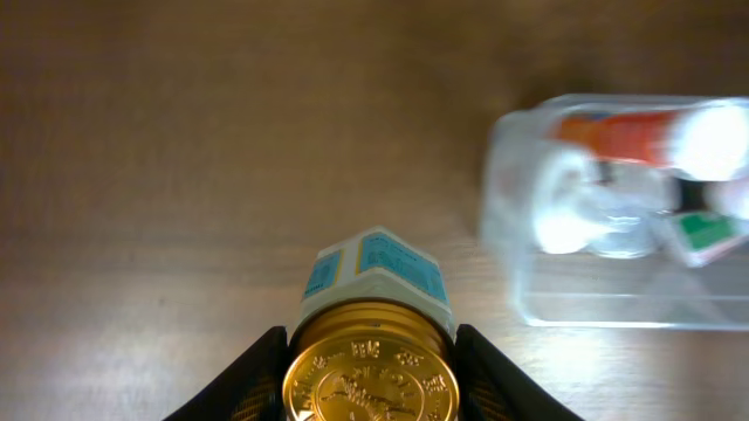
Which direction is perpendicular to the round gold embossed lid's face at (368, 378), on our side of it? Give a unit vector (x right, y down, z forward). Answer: [0.00, 0.18, -0.98]
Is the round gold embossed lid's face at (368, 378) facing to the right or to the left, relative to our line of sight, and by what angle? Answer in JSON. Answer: {"direction": "left", "degrees": 1}
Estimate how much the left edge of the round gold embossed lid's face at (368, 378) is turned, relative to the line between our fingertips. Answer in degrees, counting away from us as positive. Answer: 0
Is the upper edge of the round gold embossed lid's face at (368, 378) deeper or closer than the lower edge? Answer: closer
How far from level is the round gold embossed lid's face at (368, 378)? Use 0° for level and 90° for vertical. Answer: 4°
